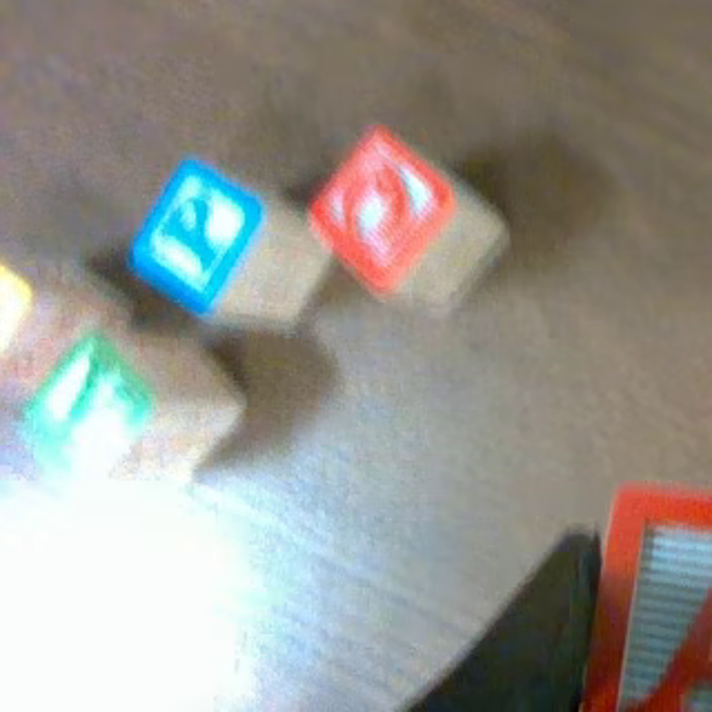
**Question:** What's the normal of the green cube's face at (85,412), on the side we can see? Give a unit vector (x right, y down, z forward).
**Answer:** (-0.58, -0.08, -0.81)

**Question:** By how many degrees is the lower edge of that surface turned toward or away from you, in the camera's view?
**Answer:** 3° toward me.

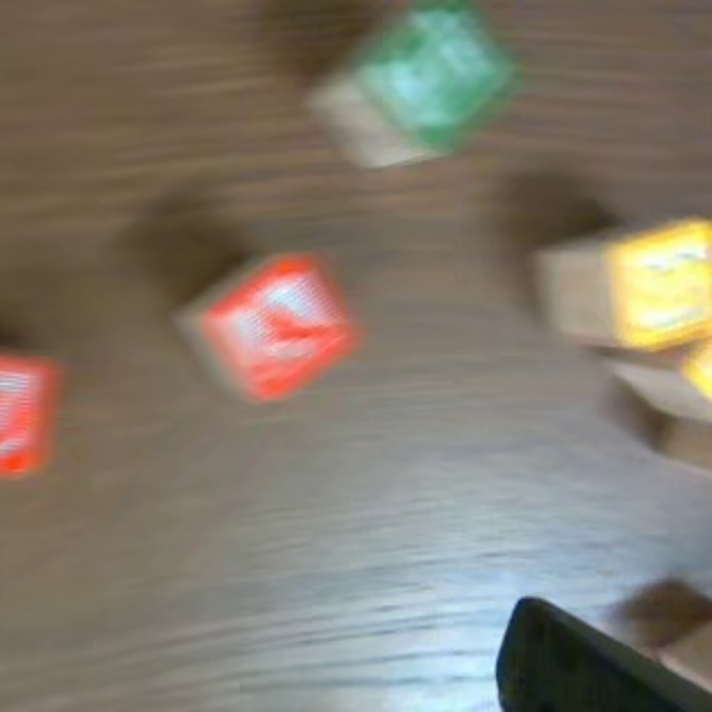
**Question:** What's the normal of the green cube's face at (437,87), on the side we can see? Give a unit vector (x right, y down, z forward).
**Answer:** (0.38, 0.18, -0.91)

